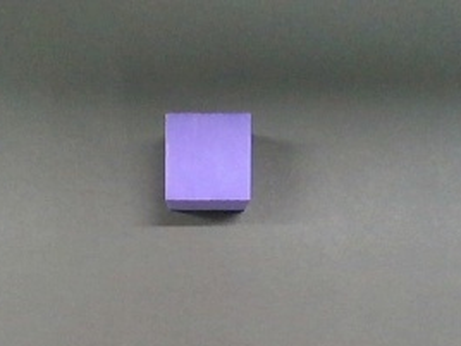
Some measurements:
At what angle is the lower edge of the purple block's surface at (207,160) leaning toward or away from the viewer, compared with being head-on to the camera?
7° toward the viewer
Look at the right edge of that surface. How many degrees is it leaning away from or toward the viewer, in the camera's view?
1° away from the viewer
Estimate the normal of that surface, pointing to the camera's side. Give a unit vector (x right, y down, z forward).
x=0.05, y=-0.11, z=-0.99
